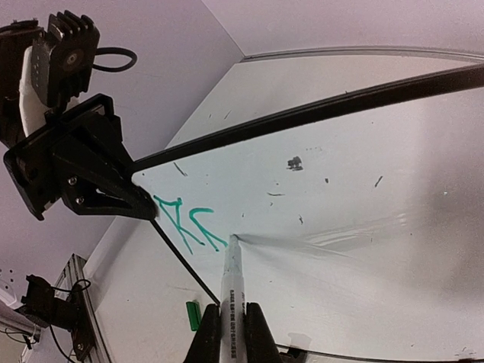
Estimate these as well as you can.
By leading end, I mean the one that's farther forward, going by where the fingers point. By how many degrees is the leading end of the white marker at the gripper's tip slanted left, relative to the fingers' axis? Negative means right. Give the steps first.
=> Ends: upper 233,235; lower 231,362
Axis, lower to upper (right, down, forward): x=-0.02, y=-0.30, z=0.95
Fingers: x=-0.03, y=-0.45, z=0.89
Result: -1
